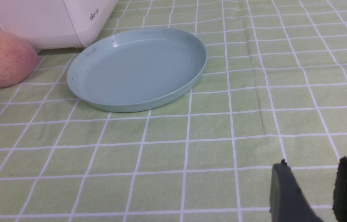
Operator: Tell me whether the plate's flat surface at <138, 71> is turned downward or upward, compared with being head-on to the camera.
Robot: Upward
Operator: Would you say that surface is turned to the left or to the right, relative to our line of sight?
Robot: To the left
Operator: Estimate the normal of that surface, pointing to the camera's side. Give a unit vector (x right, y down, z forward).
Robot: (-0.16, -0.72, -0.67)
